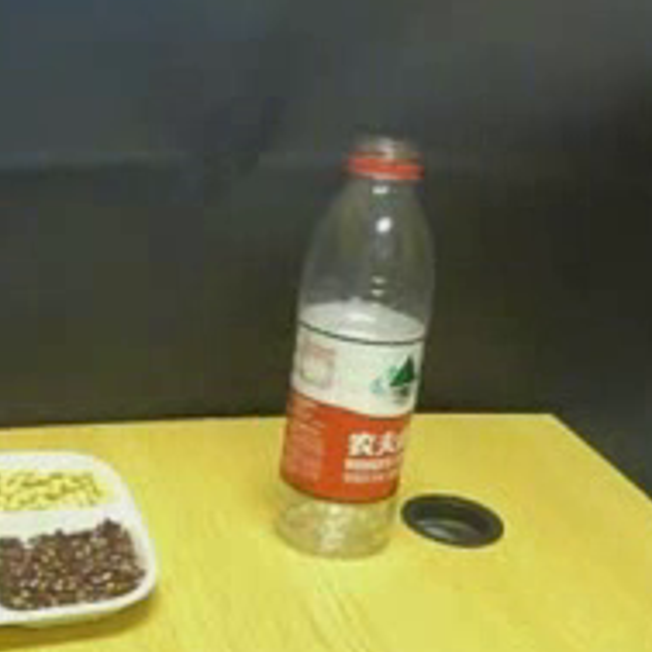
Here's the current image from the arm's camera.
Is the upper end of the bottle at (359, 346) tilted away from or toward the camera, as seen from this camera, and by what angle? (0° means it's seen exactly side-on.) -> Toward by 9°.
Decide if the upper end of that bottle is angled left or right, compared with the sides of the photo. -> Right.
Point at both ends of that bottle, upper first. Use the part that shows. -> (386, 138) and (326, 555)
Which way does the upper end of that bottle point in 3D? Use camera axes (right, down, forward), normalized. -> [0.13, -0.98, -0.13]
